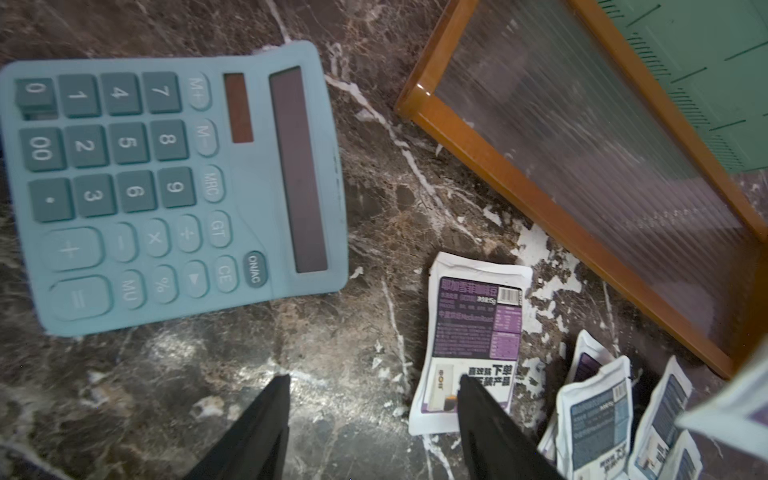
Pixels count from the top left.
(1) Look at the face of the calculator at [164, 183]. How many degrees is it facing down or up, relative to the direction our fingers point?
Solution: up by 26 deg
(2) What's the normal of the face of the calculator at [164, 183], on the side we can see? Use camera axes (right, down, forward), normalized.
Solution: (0.25, 0.02, -0.97)
